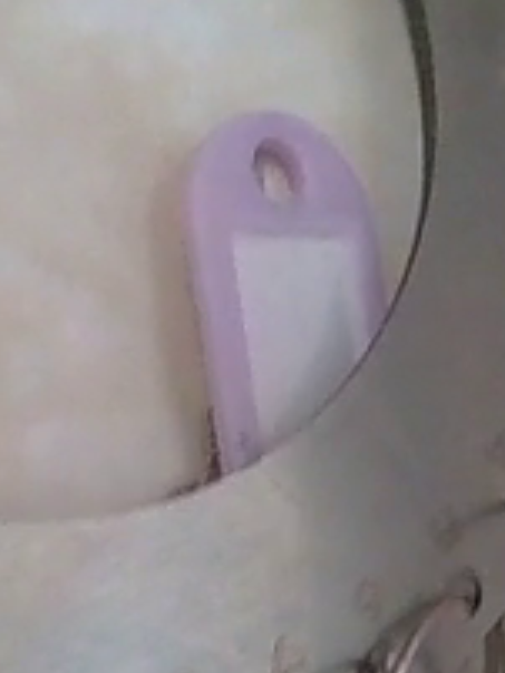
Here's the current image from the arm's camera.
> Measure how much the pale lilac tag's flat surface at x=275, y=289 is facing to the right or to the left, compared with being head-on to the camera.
34 deg right
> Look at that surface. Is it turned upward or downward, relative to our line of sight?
Up
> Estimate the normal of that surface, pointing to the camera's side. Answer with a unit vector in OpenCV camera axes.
(0.52, -0.26, -0.81)
